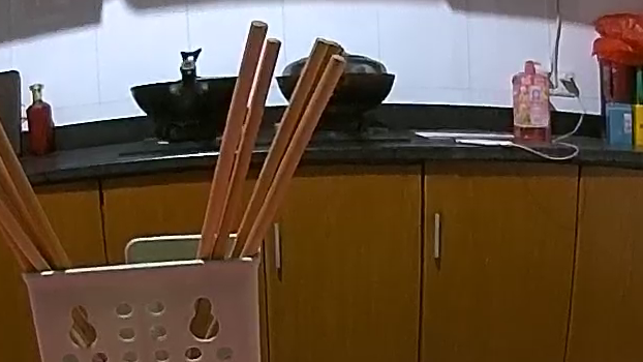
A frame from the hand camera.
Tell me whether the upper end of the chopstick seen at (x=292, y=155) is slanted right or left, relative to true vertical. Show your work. Ends: upper (x=339, y=53); lower (x=245, y=258)
Axis, lower to upper (right, down, forward): x=0.41, y=-0.83, z=-0.38
Up: x=-0.01, y=-0.99, z=-0.11
Result: Right.
